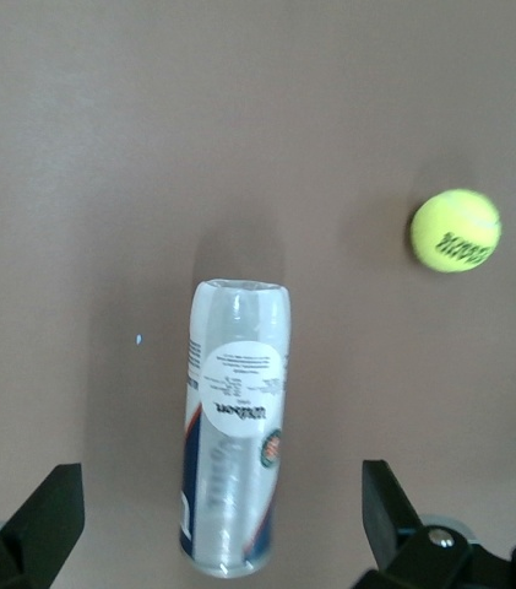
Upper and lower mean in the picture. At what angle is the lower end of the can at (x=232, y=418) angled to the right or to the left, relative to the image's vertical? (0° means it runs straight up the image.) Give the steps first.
Ends: lower (x=226, y=578); upper (x=237, y=279)
Result: to the left by 2 degrees
